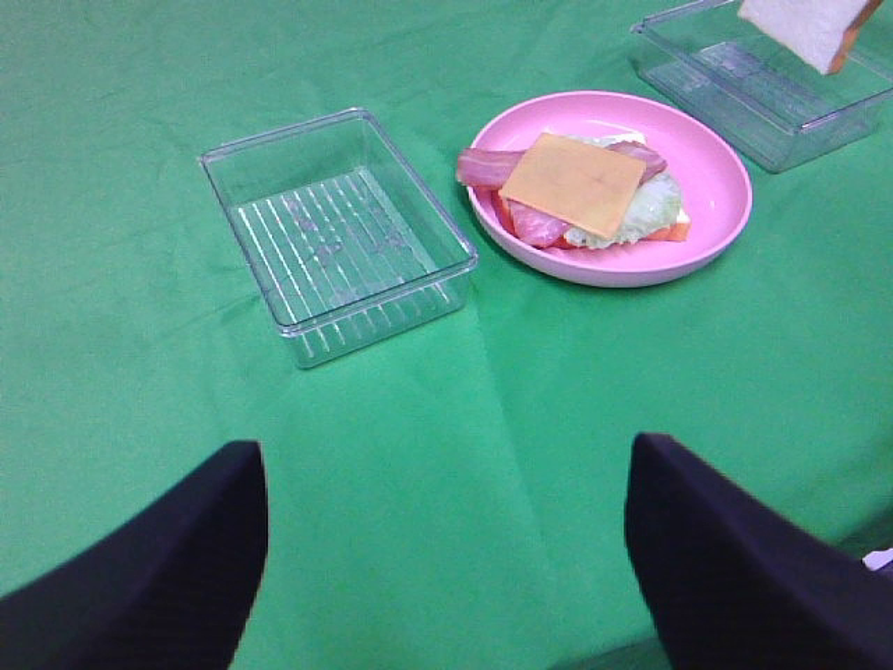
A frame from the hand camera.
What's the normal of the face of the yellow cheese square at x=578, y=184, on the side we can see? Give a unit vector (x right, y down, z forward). x=-0.04, y=-0.46, z=-0.89
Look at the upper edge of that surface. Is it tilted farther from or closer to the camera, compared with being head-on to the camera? farther
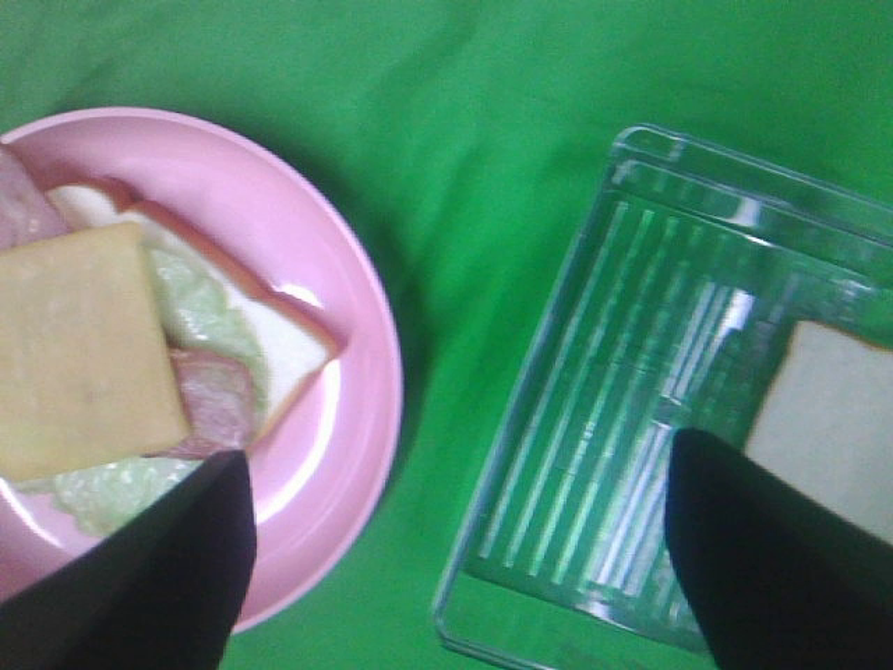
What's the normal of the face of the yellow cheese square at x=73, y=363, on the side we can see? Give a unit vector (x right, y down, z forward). x=-0.09, y=0.18, z=-0.98
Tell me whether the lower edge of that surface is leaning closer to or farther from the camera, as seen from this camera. farther
